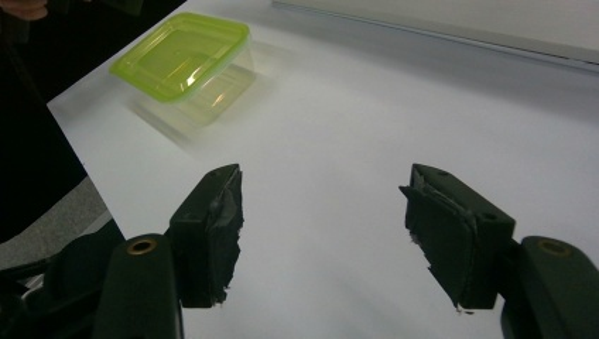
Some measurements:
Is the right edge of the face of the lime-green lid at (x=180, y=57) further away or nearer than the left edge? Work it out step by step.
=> Normal (right, down, forward): x=-0.30, y=-0.52, z=-0.80
Result: Nearer
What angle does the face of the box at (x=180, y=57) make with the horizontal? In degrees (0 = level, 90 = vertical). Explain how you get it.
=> Normal (right, down, forward): x=-0.31, y=-0.52, z=-0.80
Up: x=-0.30, y=-0.54, z=-0.79
Result: 1°
